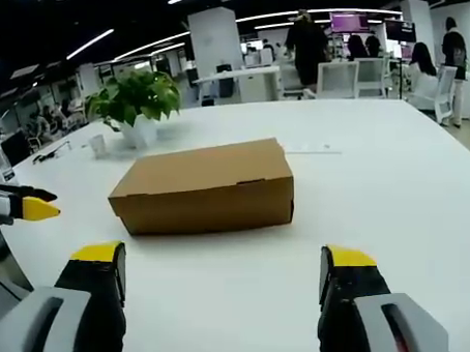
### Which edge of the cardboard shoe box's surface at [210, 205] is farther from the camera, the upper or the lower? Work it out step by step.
Normal (right, down, forward): [0.01, 0.54, -0.84]
Result: Lower.

